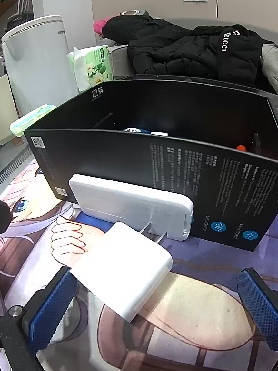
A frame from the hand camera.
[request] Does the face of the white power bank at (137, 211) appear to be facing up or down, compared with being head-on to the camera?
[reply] down
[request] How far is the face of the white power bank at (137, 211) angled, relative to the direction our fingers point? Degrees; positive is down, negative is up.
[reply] 36
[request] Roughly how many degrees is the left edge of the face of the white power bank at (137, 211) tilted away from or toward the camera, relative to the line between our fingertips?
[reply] 19° away
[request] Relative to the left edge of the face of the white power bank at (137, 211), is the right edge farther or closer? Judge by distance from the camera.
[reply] closer
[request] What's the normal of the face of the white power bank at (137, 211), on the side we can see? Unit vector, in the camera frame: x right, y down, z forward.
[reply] x=-0.39, y=0.64, z=-0.67
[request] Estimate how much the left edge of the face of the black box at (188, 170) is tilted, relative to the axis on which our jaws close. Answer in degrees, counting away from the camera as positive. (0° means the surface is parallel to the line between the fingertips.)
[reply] 19
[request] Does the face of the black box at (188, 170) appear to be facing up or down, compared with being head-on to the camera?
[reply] down
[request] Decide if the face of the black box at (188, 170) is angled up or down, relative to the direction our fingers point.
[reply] down
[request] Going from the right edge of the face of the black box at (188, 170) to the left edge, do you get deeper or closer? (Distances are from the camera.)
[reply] deeper
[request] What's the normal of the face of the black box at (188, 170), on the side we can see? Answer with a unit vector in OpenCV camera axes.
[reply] x=-0.38, y=0.65, z=-0.66
